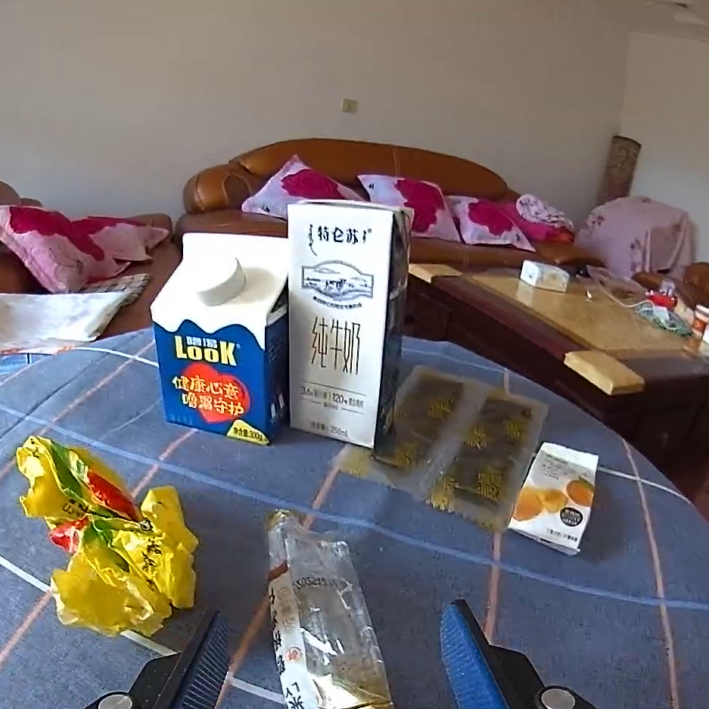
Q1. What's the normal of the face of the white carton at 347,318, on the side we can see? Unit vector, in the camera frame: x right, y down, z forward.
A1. [-0.34, 0.33, -0.88]

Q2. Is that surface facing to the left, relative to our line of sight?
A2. yes

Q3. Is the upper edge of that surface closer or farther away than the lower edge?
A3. closer

